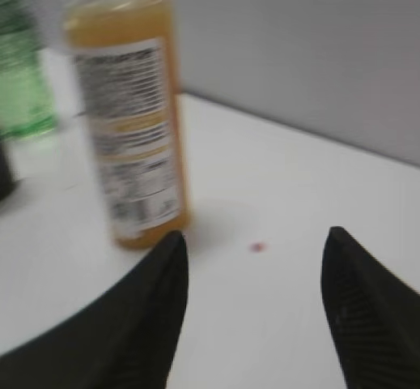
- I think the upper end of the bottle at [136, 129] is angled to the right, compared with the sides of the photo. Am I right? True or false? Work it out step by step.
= Ends: upper [117, 0]; lower [153, 246]
Result: false
